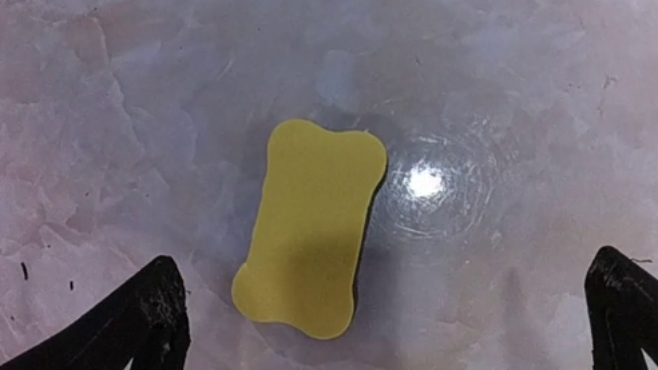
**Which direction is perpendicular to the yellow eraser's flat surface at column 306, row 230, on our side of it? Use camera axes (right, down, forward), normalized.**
[-0.13, -0.12, -0.98]

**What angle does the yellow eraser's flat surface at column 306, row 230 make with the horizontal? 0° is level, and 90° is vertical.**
1 deg.

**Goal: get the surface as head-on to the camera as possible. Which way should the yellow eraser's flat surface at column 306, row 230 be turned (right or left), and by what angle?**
Turn it right by 10 deg.

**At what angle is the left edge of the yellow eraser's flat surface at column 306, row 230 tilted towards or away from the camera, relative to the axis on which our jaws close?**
Away by 1 deg.

